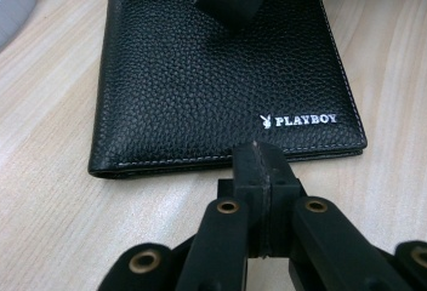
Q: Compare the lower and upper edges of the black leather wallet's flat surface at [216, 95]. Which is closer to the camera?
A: Lower
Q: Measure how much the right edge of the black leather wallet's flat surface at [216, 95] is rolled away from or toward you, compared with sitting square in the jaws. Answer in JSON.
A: {"direction": "away", "degrees": 3}
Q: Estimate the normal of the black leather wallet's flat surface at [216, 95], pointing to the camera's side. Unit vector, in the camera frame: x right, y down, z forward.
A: [-0.03, -0.37, -0.93]
